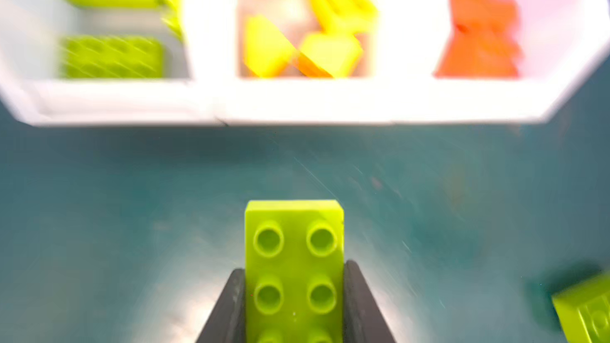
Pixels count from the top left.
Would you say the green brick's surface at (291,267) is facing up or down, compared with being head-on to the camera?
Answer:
down
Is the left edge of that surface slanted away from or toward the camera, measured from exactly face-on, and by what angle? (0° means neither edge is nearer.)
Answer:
toward the camera by 3 deg
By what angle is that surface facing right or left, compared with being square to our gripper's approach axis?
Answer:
right by 2 deg
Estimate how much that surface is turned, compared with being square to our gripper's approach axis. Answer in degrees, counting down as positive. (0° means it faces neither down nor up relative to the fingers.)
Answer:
-32
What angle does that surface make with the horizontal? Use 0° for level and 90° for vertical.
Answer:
5 deg
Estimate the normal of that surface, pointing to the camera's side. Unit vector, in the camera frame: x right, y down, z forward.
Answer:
[0.10, 0.08, -0.99]
